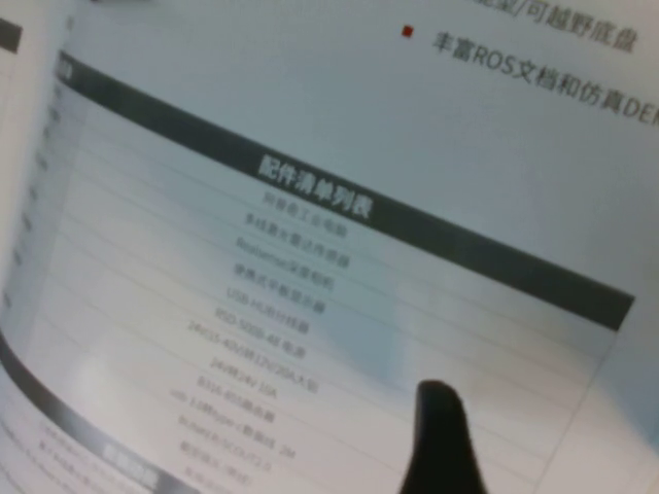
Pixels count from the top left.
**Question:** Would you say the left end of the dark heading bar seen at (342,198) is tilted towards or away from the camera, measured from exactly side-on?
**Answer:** away from the camera

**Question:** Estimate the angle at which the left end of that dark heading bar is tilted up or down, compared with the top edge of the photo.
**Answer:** 23° up

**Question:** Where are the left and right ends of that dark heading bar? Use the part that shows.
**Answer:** (54,76) and (626,315)

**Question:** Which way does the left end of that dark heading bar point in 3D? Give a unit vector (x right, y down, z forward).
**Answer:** [-0.88, -0.39, 0.27]

